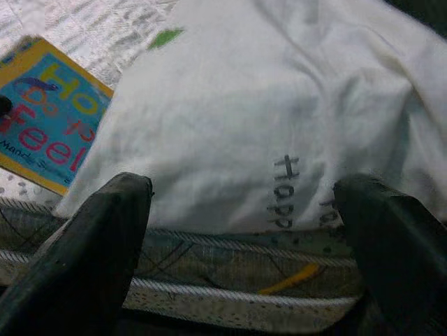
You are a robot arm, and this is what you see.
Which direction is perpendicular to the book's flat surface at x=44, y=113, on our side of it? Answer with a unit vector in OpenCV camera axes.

(0.64, -0.35, -0.69)

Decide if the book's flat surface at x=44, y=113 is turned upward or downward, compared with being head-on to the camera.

up

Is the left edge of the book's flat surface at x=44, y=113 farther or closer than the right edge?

closer

